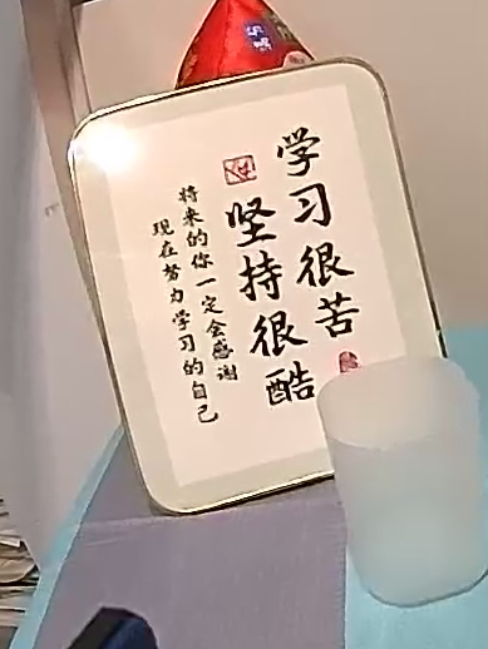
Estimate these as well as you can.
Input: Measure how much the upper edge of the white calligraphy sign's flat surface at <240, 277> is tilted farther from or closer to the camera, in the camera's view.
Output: 5 degrees farther
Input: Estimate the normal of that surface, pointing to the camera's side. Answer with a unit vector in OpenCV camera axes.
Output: x=-0.02, y=-0.03, z=-1.00
